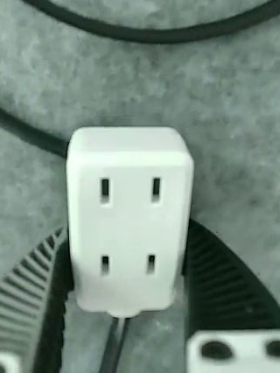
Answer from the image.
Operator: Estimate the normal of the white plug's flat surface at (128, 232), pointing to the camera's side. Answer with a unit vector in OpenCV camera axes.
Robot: x=0.07, y=0.47, z=-0.88
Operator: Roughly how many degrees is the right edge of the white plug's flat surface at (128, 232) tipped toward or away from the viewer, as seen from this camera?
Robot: 3 degrees away
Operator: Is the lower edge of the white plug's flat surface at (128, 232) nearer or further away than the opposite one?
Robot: further away
